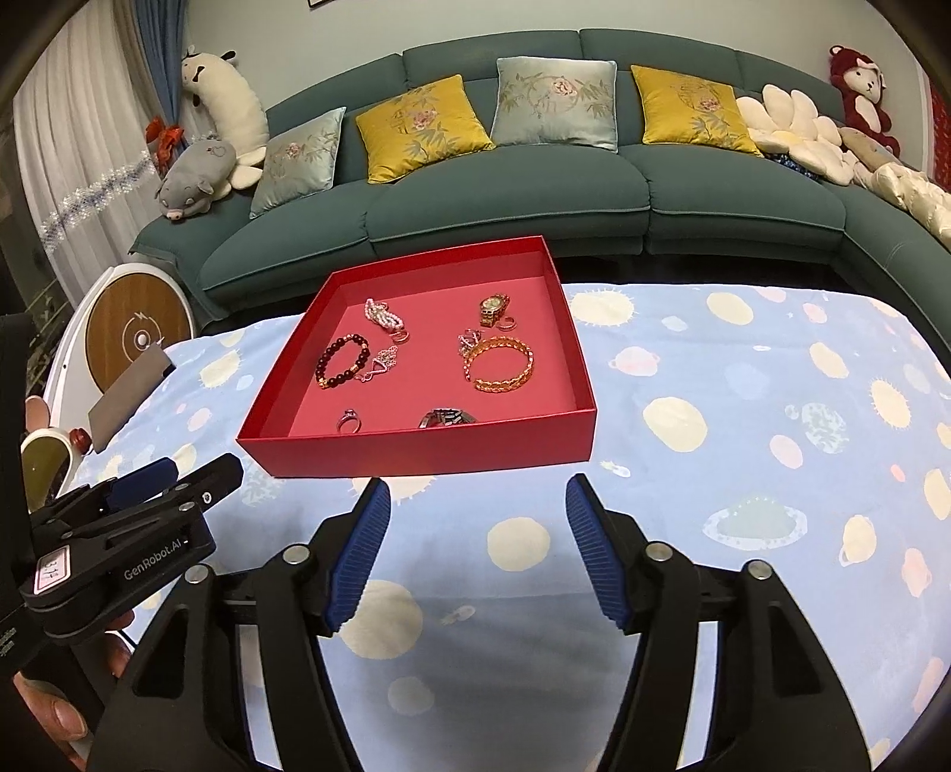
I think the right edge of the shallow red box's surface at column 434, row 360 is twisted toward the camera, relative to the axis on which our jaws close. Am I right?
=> Yes.
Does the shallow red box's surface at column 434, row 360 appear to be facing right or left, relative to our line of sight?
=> Left.
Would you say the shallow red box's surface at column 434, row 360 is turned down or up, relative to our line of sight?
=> Up.
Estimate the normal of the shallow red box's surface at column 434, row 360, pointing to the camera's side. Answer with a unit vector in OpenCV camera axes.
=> (-0.17, -0.68, -0.71)
